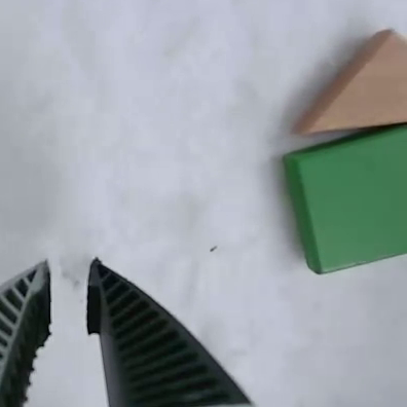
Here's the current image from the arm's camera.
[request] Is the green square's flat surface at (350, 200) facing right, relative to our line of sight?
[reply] yes
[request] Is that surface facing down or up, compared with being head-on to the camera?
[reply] down
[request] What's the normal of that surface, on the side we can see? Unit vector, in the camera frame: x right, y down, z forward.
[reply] [0.19, 0.19, -0.96]
